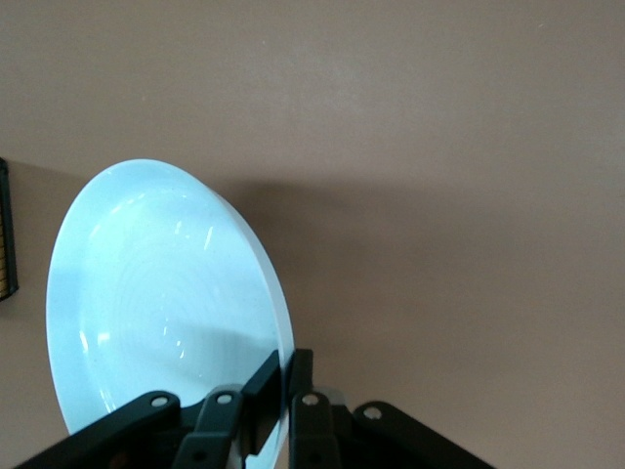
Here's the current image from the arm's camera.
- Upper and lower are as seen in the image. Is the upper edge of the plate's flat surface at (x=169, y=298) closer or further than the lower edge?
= Closer.
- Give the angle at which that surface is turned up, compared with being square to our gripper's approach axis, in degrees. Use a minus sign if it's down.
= 1
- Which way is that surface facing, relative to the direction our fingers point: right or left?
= Left.
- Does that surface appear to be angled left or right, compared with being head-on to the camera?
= Left.
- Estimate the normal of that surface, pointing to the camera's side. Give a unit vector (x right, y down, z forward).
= x=-0.39, y=0.08, z=-0.92
